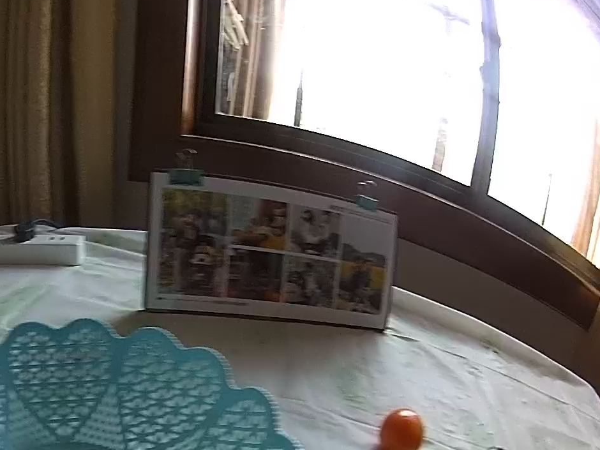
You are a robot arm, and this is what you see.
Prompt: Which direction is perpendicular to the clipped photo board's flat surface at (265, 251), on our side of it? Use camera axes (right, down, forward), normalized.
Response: x=0.42, y=-0.04, z=-0.91

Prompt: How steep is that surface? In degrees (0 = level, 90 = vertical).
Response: 72°

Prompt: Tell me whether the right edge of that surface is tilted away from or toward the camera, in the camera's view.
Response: away

